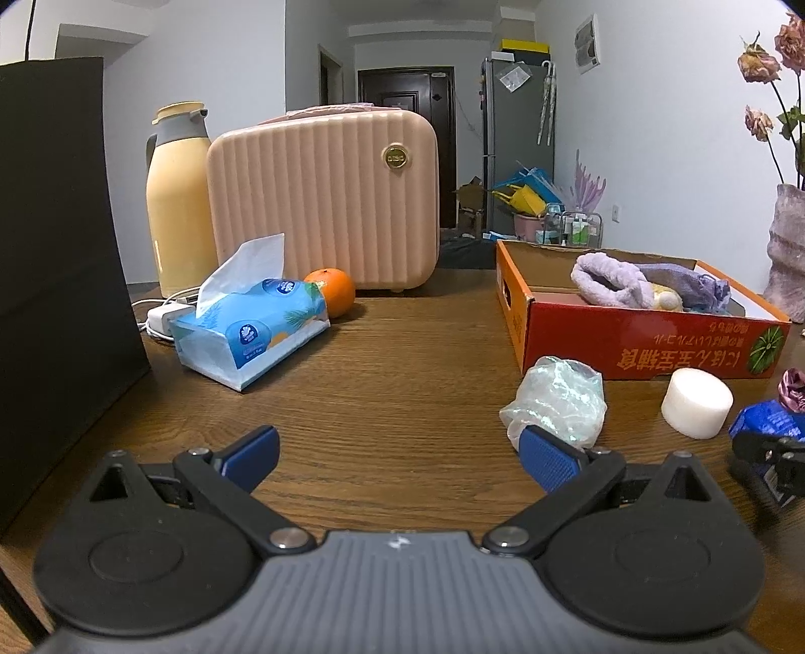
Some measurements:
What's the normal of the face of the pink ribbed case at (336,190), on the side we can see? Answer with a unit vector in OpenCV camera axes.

(-0.06, 0.43, -0.90)

